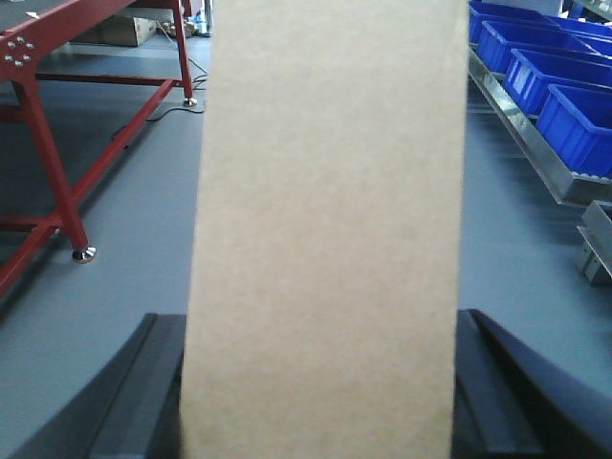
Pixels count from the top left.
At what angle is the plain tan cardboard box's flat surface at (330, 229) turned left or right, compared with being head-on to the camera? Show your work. Normal (right, down, forward): x=-0.01, y=-0.06, z=-1.00
Result: 3° right
